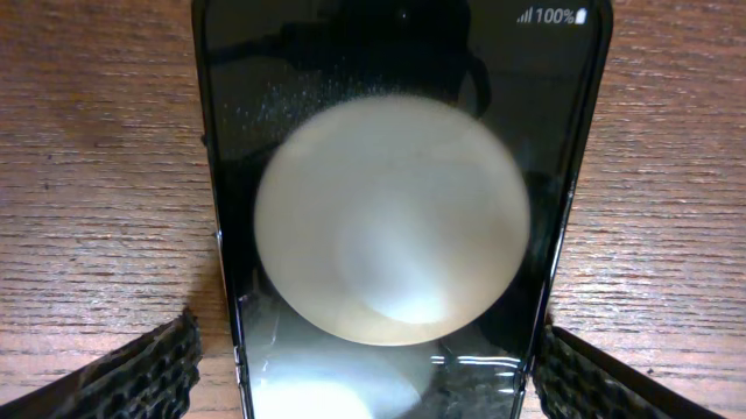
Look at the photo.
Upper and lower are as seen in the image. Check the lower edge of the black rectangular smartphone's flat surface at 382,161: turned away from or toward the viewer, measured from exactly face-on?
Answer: Away.
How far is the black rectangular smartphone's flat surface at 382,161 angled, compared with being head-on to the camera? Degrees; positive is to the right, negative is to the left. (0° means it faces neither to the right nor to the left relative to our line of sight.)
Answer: 2
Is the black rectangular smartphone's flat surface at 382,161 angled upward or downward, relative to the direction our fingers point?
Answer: Up.
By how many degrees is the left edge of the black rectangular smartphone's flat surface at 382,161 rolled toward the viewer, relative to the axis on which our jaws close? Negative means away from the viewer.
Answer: 0
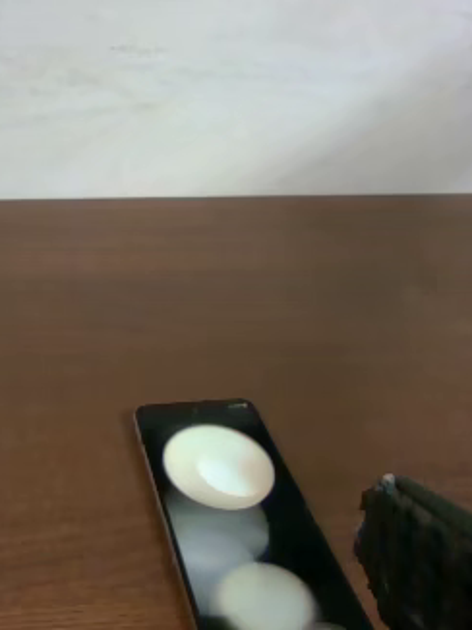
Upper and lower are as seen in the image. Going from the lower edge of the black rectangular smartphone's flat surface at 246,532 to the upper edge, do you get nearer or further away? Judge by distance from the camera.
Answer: Further away.
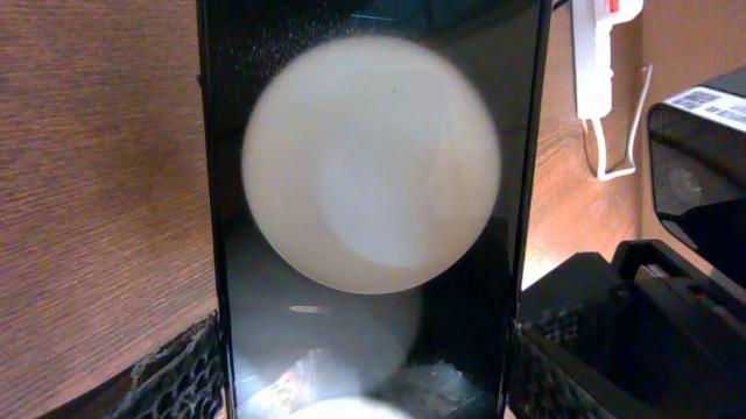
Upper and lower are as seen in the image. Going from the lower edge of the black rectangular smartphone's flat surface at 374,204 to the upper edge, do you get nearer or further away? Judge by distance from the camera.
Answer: Nearer.
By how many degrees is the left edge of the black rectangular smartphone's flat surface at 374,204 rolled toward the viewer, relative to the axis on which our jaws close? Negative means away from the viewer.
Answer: 5
